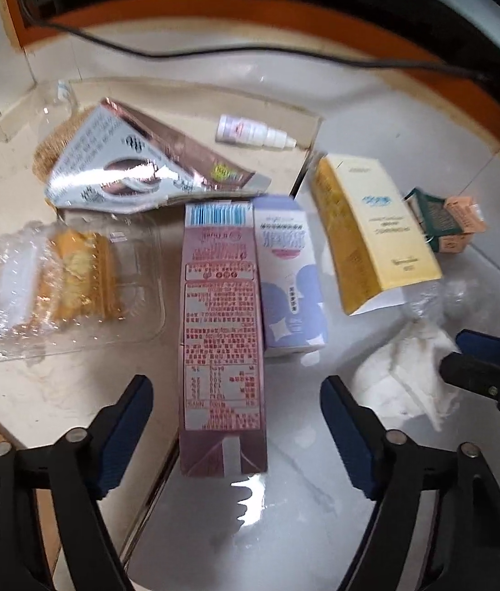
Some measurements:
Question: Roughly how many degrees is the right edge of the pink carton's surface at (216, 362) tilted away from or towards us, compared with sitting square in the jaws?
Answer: 3 deg away from us

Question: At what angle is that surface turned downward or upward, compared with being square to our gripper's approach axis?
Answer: 33 deg upward

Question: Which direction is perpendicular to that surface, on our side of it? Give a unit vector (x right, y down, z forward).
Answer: x=0.13, y=-0.35, z=-0.93

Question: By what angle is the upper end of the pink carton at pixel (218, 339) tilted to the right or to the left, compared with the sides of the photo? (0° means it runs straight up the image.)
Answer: 1 deg to the left

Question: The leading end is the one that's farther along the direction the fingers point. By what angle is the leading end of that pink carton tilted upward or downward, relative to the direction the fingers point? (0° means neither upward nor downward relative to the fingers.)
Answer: 57 deg upward

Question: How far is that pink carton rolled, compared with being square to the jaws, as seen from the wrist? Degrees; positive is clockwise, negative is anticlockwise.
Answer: -3

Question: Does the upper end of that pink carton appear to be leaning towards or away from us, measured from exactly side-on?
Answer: away from us

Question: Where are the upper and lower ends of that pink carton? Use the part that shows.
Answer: (217, 201) and (223, 476)

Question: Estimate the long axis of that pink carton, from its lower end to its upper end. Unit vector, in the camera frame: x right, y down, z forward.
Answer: x=-0.05, y=-0.94, z=0.34

